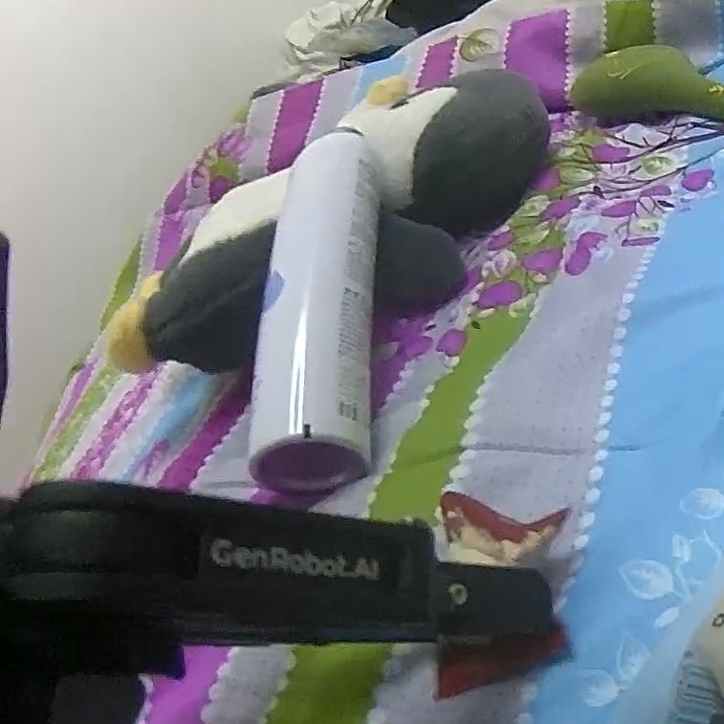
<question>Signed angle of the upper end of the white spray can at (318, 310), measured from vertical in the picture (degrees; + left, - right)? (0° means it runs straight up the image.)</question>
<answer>-6</answer>
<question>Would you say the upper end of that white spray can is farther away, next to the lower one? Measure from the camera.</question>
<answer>Yes</answer>
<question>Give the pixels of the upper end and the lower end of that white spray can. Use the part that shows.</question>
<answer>(348, 129) and (310, 493)</answer>
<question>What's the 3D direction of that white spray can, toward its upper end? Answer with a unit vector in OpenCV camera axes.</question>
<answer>x=0.00, y=-0.82, z=0.57</answer>
